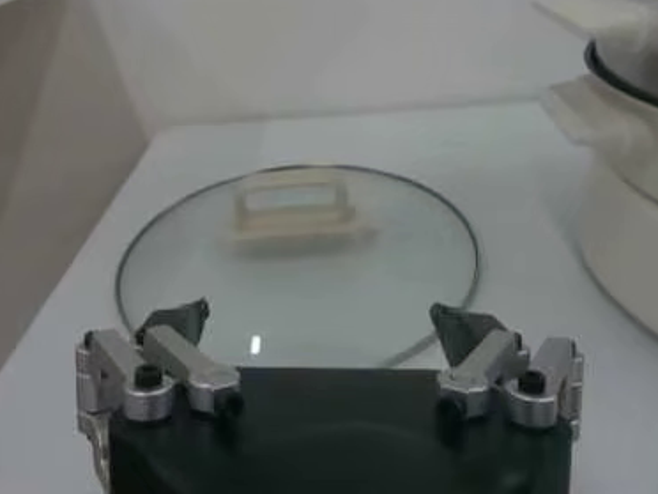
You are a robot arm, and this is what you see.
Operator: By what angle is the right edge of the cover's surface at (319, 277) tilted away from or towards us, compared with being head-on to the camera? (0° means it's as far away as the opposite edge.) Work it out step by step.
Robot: Normal (right, down, forward): x=-0.07, y=-0.80, z=-0.60
Result: 7° towards us
